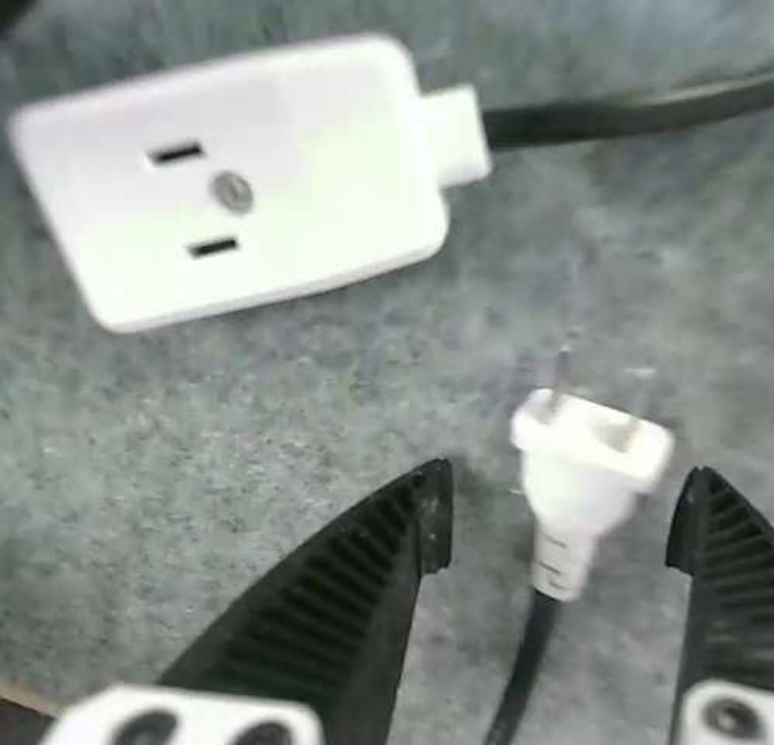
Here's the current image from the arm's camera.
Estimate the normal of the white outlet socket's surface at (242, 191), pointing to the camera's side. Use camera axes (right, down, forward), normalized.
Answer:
x=-0.11, y=0.35, z=-0.93
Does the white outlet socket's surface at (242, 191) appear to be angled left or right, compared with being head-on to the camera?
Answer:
left
